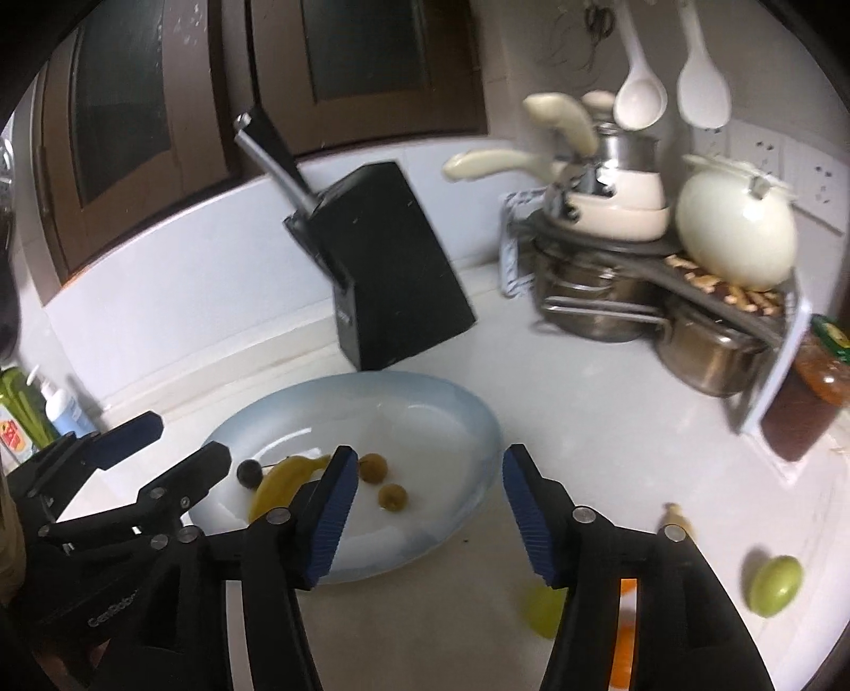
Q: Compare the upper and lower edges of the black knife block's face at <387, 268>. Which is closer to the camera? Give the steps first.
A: Normal (right, down, forward): (0.50, 0.45, -0.74)
Result: the upper edge
